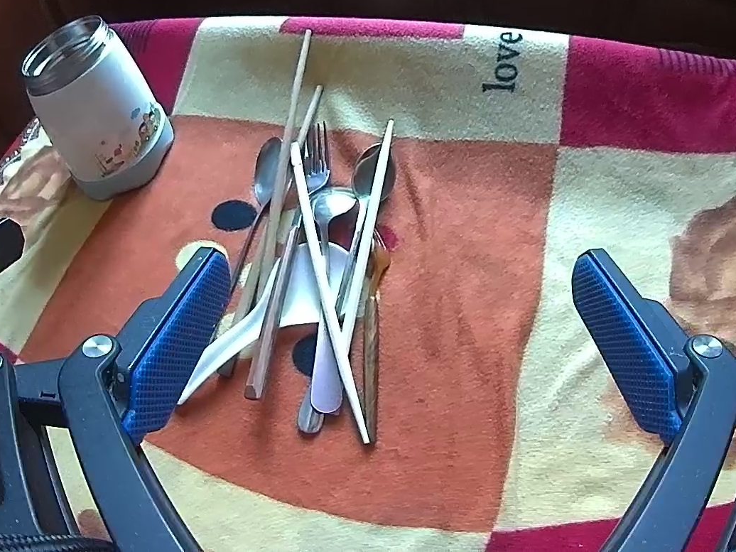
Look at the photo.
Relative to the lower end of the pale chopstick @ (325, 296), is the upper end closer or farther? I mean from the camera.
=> farther
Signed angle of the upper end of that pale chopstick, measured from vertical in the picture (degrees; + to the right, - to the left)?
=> -14
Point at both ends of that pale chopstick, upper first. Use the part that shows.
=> (293, 145) and (366, 444)
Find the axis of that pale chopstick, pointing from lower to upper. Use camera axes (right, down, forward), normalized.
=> (-0.25, -0.88, 0.39)
